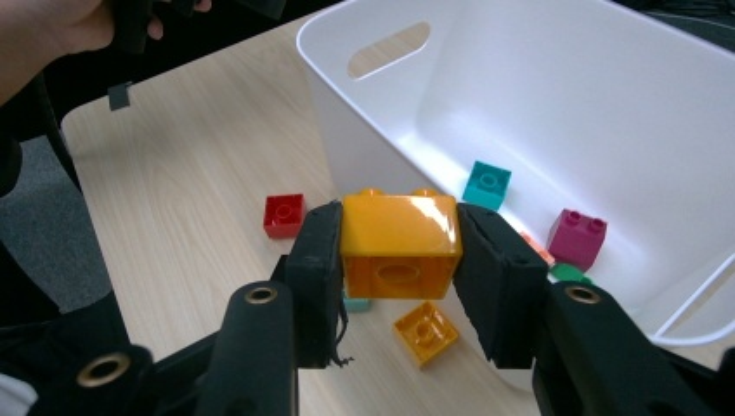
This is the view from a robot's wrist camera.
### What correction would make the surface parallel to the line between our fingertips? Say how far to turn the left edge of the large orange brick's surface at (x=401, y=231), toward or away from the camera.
turn it 1 degree toward the camera

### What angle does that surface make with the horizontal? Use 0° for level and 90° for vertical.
3 degrees

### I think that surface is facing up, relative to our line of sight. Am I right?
yes

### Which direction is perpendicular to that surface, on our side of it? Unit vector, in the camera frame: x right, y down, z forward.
[-0.01, -0.58, -0.81]

